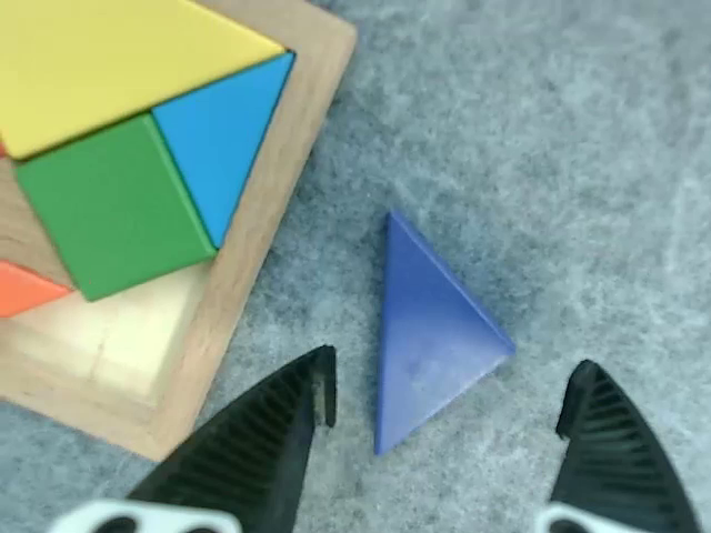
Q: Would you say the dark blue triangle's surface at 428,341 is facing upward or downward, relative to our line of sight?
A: Down
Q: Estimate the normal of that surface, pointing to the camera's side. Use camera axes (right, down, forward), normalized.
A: x=-0.06, y=0.22, z=-0.97
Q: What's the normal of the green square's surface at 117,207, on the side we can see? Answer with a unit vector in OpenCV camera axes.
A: x=-0.04, y=0.22, z=-0.98
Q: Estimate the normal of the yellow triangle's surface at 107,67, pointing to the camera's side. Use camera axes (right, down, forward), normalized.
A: x=-0.04, y=0.19, z=-0.98
